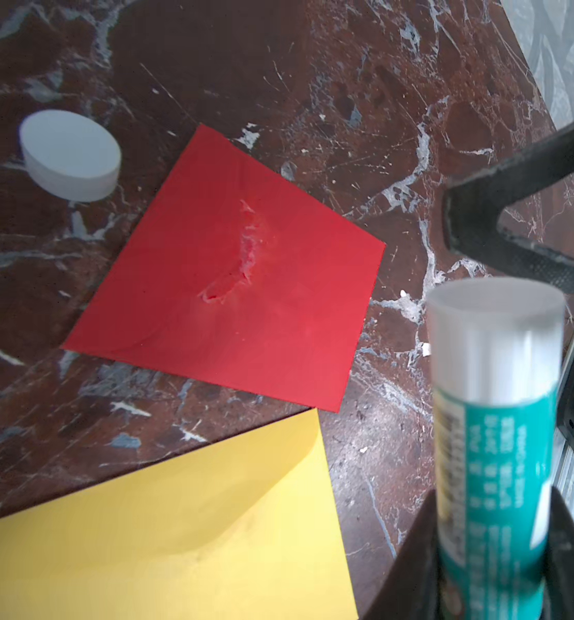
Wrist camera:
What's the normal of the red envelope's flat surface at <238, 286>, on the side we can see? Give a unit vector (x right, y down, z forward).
[0.35, -0.17, -0.92]
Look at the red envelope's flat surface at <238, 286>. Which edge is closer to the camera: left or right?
left
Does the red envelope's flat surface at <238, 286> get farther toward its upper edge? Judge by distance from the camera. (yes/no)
yes
